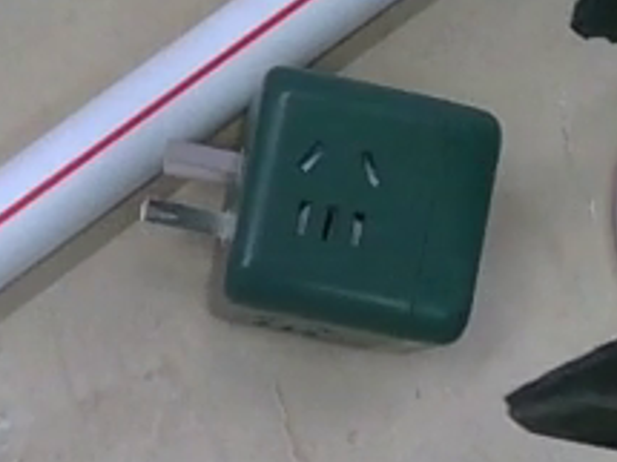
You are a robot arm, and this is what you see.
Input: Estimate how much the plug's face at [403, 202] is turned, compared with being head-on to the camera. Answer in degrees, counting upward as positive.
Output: 9
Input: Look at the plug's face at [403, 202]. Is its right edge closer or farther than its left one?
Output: farther
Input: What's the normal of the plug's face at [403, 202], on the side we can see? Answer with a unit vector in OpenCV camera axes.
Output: x=0.16, y=-0.13, z=-0.98
